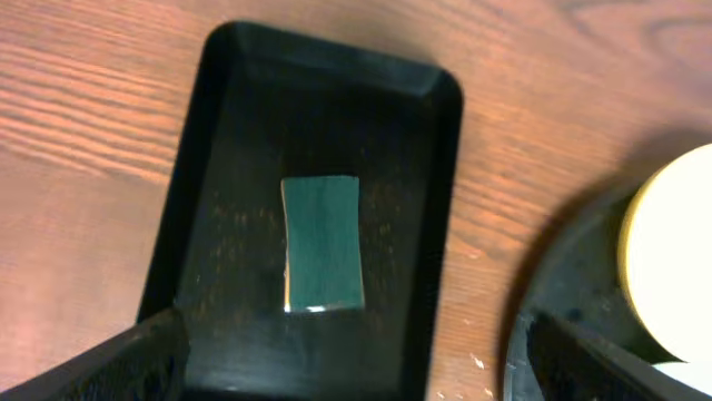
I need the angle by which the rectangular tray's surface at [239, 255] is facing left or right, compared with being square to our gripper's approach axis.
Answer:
Right by 10°.
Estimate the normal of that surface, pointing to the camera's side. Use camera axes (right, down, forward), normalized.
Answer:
[0.14, -0.14, -0.98]
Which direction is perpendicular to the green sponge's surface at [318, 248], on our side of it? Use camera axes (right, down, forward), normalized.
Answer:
[0.13, -0.13, -0.98]
